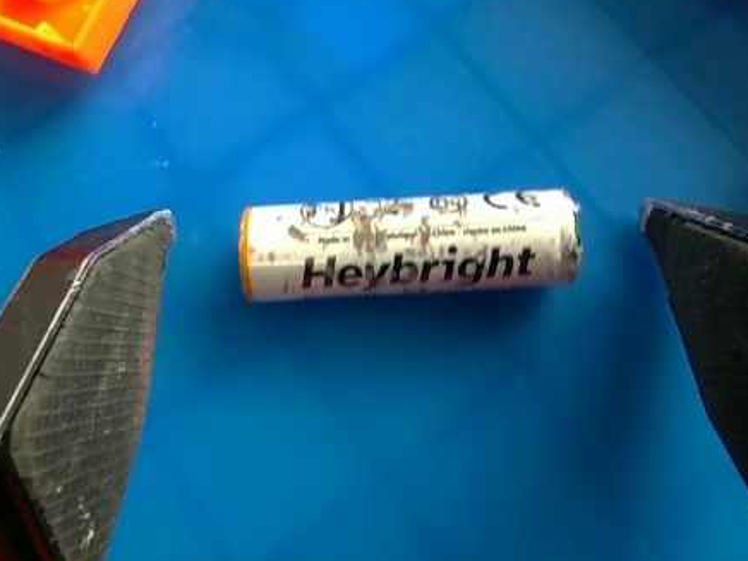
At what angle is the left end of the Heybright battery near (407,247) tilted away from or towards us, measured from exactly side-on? Towards us by 3°.
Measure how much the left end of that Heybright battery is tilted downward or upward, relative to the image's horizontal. Downward by 3°.
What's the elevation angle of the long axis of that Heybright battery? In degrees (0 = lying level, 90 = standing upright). 0°.
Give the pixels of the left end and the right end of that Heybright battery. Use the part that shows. (239,257) and (581,236)
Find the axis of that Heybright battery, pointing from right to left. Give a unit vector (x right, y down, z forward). (-1.00, 0.06, 0.00)
